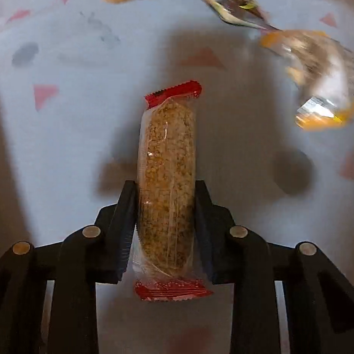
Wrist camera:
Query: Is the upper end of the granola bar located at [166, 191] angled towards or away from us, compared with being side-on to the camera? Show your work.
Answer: Ends: upper [170, 80]; lower [161, 301]
Axis, lower to upper (right, down, forward): (0.02, -0.98, 0.21)
Result: Away.
